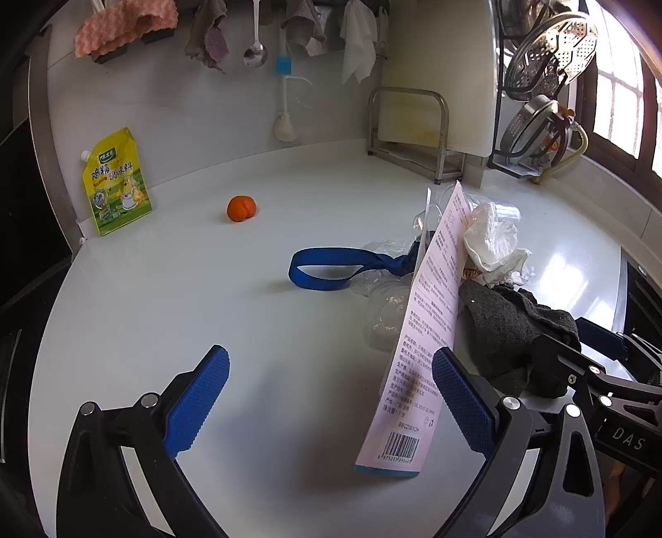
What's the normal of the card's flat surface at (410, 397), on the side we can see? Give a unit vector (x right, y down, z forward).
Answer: (0.59, -0.25, -0.77)
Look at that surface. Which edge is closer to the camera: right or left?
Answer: The left edge.
